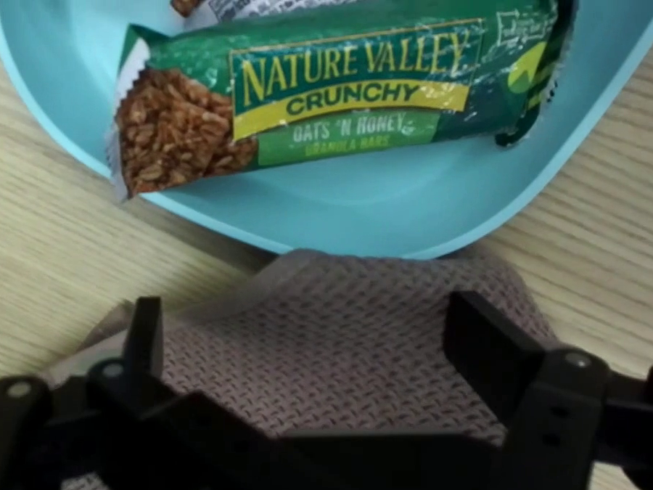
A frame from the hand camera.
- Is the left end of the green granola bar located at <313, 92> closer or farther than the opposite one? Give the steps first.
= Ends: left <101, 122>; right <571, 55>
Axis, right to left (right, down, forward): [-0.97, 0.14, -0.22]
Result: Closer.
